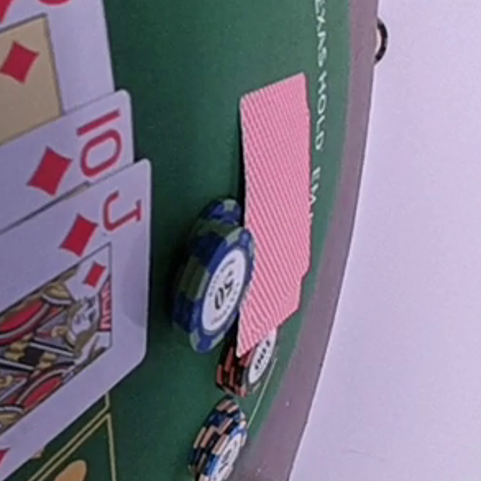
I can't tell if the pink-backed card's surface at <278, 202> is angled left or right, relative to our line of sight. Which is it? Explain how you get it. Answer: Normal (right, down, forward): [0.90, 0.14, -0.42]
Result: right
